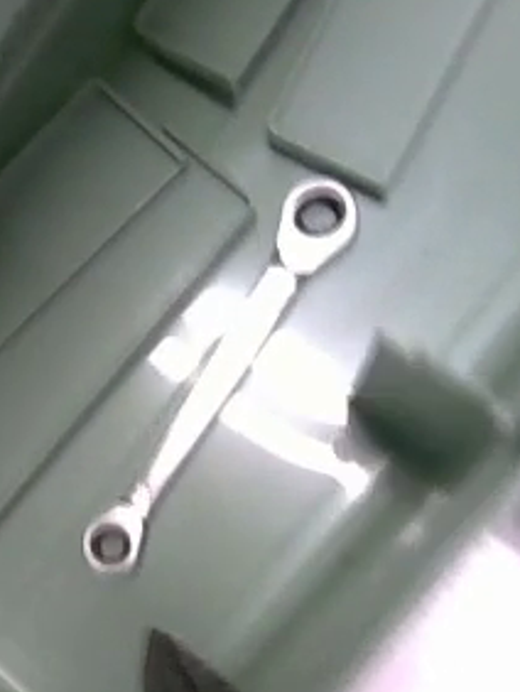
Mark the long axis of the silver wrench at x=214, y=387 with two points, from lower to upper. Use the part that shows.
x=97, y=570 and x=341, y=185
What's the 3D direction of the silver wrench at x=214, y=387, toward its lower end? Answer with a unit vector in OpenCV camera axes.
x=-0.52, y=0.84, z=-0.13
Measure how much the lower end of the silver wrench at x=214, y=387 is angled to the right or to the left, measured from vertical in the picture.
32 degrees left.
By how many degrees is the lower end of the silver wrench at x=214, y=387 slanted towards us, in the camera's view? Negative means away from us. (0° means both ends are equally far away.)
5
